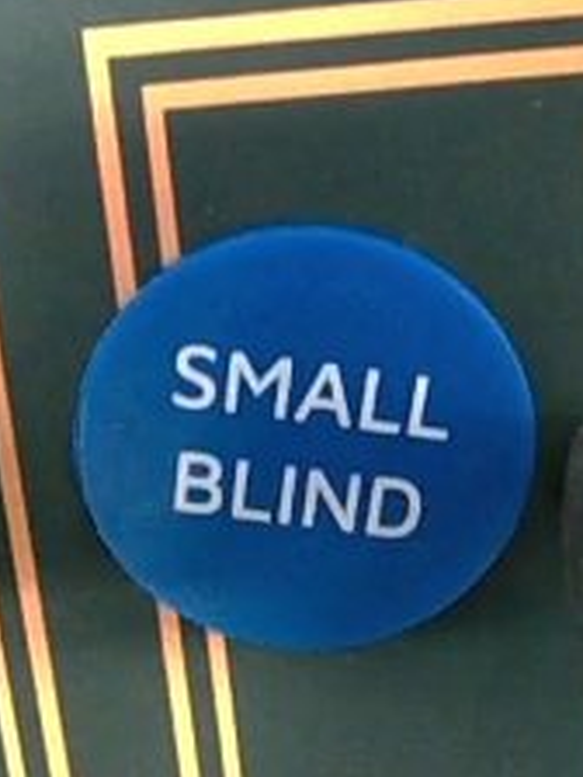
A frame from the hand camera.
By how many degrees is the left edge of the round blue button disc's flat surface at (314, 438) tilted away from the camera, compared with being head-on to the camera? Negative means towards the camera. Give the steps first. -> Normal (right, down, forward): x=-0.01, y=0.37, z=-0.93
Result: 0
